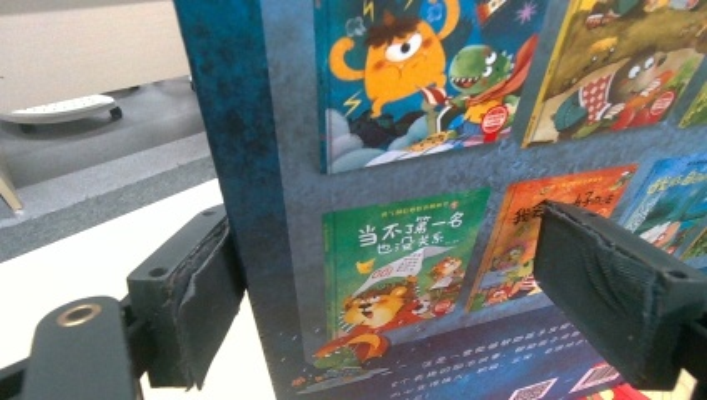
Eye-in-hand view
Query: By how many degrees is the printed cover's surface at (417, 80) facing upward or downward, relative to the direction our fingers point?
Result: 17° downward
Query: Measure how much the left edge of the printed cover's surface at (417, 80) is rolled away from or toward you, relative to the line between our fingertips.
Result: 14° toward me
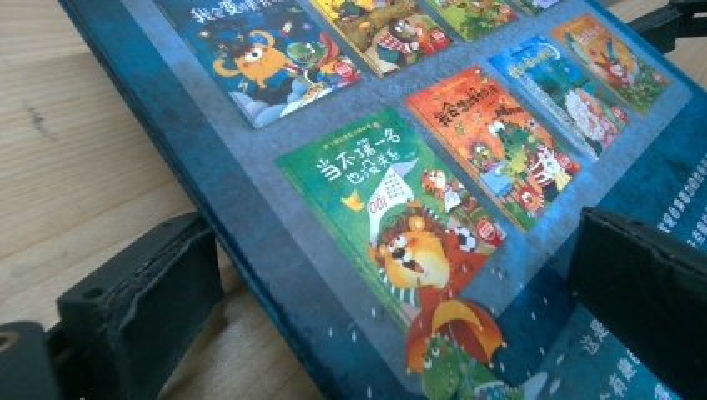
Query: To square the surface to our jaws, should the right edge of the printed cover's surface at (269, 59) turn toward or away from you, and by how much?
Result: turn it 16° toward me
